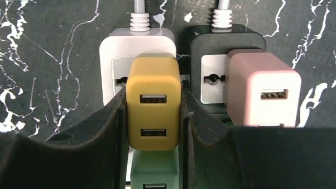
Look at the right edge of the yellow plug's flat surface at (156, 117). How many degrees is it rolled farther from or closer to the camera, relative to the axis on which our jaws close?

2° farther from the camera

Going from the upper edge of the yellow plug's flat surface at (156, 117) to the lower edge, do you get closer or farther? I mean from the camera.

Farther

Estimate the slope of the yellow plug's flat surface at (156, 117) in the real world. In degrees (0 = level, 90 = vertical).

2°

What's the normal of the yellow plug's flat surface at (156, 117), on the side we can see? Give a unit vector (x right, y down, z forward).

x=0.04, y=0.43, z=-0.90

